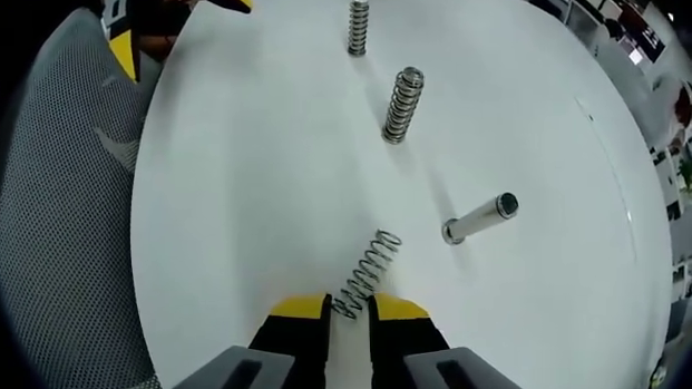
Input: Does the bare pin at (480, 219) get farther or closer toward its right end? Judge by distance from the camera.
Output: closer
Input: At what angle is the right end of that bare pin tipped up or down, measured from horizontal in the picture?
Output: 26° up
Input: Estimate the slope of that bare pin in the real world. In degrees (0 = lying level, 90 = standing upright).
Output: 89°
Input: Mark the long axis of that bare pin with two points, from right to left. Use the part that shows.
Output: (517, 200) and (442, 236)
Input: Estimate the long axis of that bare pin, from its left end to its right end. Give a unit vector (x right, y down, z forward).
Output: x=0.03, y=-0.34, z=-0.94
